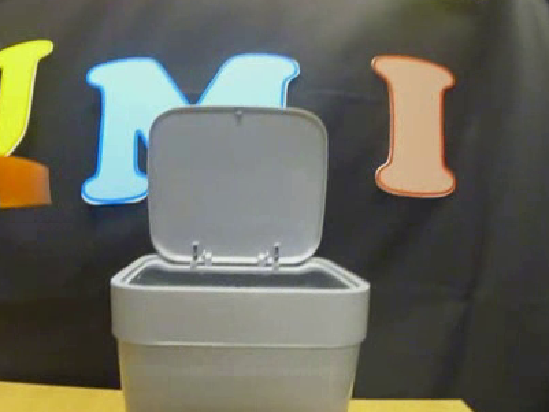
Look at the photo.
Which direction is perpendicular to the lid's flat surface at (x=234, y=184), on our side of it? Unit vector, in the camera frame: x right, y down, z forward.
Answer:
(0.10, 0.07, -0.99)
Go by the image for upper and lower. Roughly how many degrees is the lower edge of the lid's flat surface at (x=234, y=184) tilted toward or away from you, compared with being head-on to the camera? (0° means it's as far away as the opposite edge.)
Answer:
away by 1 degree
